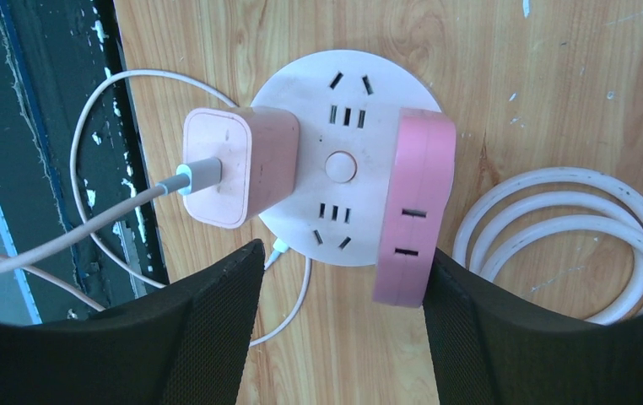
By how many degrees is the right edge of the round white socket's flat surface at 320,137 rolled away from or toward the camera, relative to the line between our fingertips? Toward the camera by 12°.
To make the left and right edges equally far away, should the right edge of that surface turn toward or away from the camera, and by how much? Turn it away from the camera by 17°.
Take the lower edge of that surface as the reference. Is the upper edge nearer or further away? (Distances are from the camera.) Nearer.
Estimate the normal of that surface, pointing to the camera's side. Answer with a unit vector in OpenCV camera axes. (-0.29, 0.30, -0.91)
